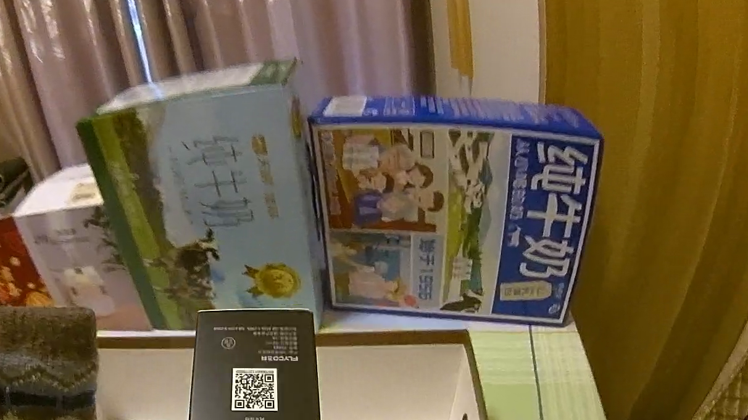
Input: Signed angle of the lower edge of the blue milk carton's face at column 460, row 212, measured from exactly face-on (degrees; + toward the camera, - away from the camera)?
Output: -26
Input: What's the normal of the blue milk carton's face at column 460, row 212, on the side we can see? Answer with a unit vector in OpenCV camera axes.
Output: [-0.10, 0.44, -0.89]
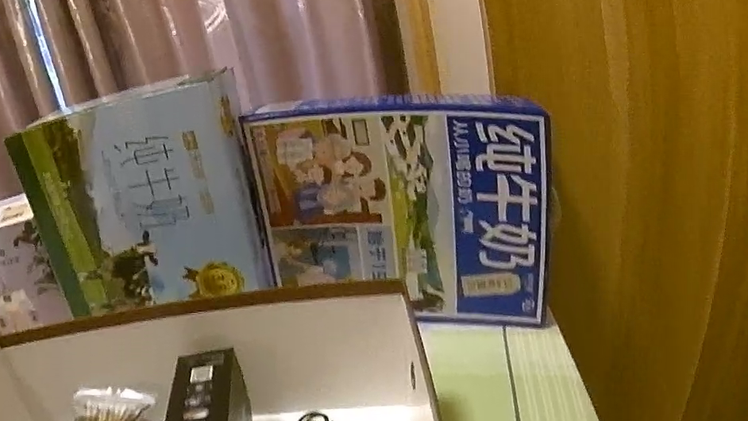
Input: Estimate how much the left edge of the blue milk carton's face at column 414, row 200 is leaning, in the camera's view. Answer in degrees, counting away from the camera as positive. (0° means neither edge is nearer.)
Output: 0
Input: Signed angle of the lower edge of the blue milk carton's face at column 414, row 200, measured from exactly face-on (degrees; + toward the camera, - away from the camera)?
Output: -16
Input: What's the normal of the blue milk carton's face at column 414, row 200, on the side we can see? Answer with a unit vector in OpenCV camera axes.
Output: [-0.07, 0.30, -0.95]
